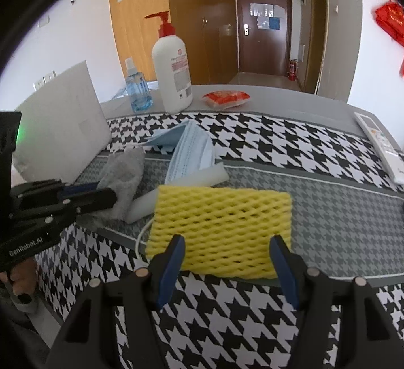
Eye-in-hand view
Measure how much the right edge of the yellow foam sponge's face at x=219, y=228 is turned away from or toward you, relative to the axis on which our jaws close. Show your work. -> Normal (right, down, forward): (-0.15, -0.38, -0.91)
Line between the fingertips: (0.99, 0.00, -0.14)
Result: 1° toward
